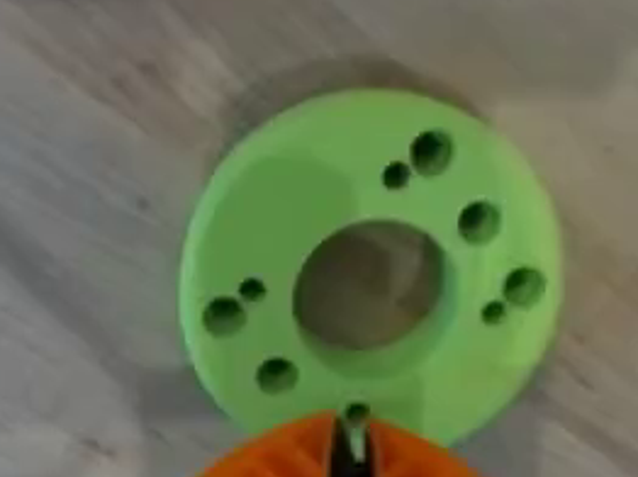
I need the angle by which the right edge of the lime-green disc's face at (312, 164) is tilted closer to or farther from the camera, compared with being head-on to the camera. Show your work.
Normal (right, down, forward): (0.12, 0.30, -0.95)
Result: farther from the camera by 6 degrees
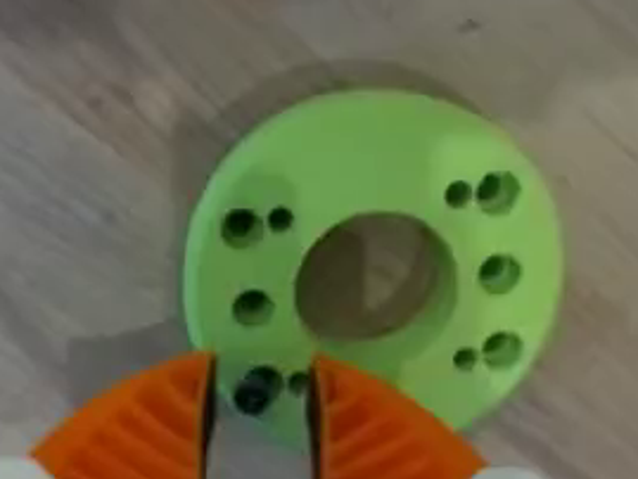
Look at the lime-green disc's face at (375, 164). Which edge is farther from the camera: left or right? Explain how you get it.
Normal (right, down, forward): (0.15, 0.20, -0.97)
Result: the right edge
